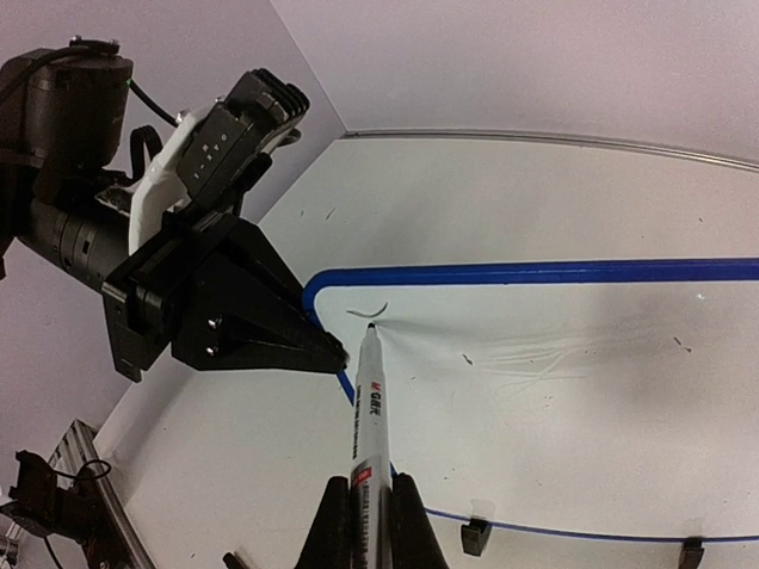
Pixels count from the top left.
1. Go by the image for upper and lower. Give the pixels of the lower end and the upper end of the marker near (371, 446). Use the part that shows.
(371, 568) and (370, 323)
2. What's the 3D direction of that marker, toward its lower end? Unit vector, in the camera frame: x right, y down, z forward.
[0.02, 0.37, -0.93]
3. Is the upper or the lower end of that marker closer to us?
Lower.
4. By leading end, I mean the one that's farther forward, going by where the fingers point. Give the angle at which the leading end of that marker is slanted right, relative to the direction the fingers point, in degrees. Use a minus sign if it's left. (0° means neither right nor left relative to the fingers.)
0
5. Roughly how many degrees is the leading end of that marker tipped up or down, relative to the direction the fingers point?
5 degrees down.
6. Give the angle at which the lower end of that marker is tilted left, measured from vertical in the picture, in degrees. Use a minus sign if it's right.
0
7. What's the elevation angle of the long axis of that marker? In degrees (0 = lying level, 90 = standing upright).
23 degrees.
